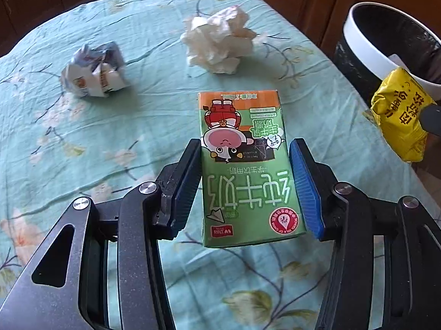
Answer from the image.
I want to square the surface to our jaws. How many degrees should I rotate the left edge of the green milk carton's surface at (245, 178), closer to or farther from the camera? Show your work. Normal (right, down, forward): (-0.01, -0.32, -0.95)
Line between the fingertips: (1.00, 0.02, -0.09)
Result: Turn it farther from the camera by 4 degrees
